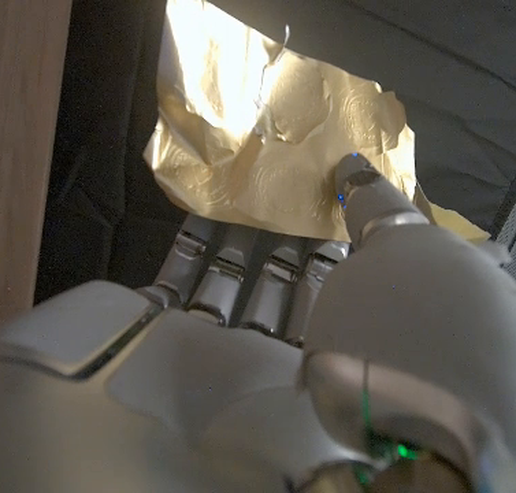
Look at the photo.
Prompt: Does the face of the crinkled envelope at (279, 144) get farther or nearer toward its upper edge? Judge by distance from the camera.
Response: farther

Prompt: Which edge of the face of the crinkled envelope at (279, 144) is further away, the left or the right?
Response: right

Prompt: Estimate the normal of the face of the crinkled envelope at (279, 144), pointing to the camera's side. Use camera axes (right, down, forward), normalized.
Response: x=0.12, y=-0.17, z=-0.98

